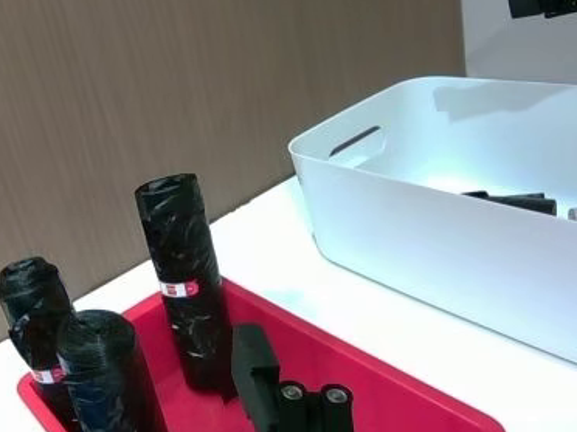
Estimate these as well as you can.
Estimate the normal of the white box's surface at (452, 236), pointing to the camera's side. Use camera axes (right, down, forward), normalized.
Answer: [-0.69, 0.52, -0.50]
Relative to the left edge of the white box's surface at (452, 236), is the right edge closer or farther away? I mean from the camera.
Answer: closer
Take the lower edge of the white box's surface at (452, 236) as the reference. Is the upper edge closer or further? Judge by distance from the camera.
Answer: closer
